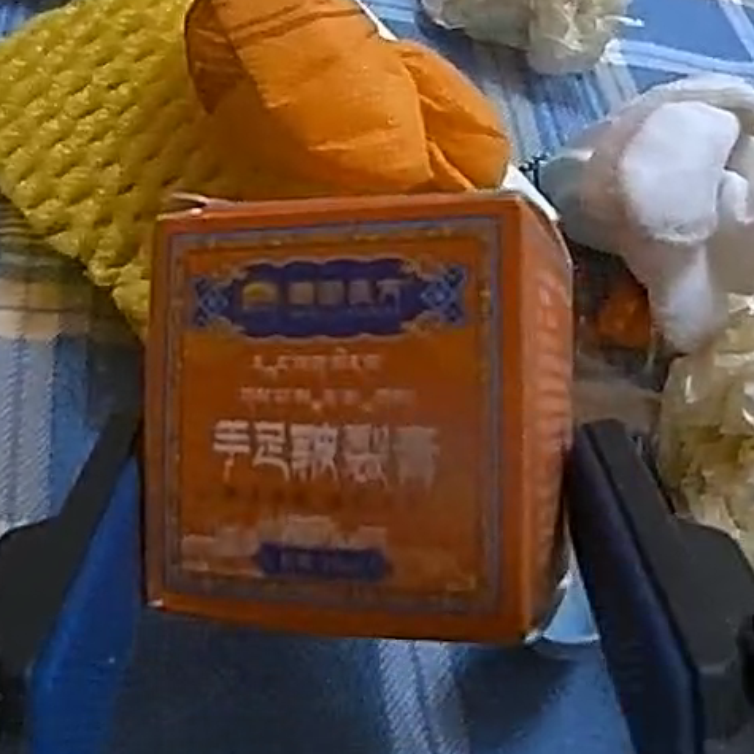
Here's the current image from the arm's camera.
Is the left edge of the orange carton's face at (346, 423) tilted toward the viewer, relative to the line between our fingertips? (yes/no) No
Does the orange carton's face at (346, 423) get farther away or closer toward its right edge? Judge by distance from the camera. Closer
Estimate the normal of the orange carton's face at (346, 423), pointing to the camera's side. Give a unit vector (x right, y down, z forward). x=-0.29, y=-0.01, z=-0.96
